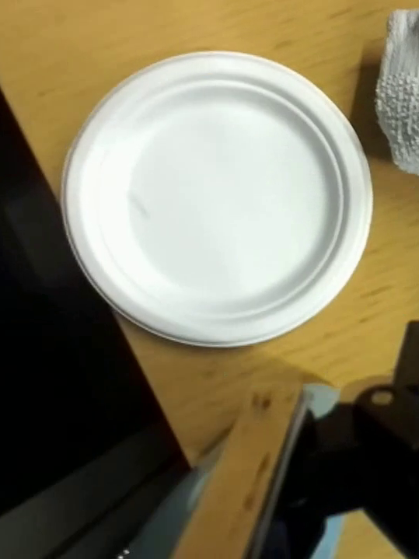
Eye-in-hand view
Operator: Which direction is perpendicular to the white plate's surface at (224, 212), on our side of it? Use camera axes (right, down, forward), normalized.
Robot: x=-0.32, y=0.02, z=-0.95
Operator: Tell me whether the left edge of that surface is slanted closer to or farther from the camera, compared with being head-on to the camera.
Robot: farther
